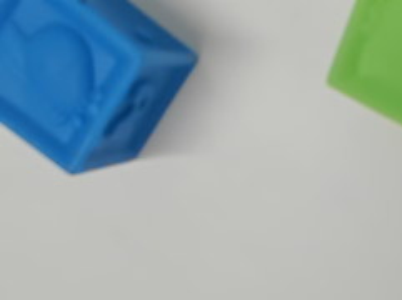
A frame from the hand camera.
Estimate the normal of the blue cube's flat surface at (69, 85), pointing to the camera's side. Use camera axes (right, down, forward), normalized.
x=-0.31, y=0.15, z=-0.94
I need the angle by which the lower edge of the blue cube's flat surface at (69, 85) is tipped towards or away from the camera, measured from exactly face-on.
6 degrees away
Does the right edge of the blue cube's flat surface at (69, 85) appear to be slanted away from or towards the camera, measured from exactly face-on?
towards
